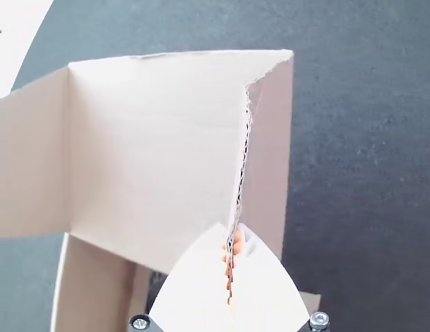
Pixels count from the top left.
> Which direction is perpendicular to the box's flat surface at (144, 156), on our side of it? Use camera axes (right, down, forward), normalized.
(-0.49, 0.08, -0.87)
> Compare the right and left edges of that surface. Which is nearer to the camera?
the right edge
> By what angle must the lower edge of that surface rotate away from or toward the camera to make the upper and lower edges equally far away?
turn it 5° toward the camera
